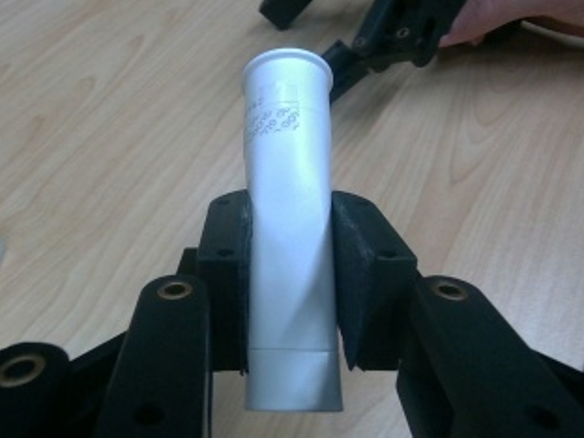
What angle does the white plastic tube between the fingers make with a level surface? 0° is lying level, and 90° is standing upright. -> 14°
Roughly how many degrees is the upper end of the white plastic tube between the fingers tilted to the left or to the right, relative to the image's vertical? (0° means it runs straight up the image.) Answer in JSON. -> {"direction": "left", "degrees": 1}
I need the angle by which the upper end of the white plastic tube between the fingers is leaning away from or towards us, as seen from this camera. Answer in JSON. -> {"direction": "away", "degrees": 20}
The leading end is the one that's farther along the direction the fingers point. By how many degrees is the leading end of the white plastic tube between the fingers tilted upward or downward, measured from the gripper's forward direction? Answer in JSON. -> {"direction": "up", "degrees": 54}
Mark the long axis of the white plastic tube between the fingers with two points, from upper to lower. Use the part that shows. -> (289, 48) and (294, 411)
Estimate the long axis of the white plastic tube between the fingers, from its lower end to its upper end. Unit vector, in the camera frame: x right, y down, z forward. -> (-0.01, -0.95, 0.31)
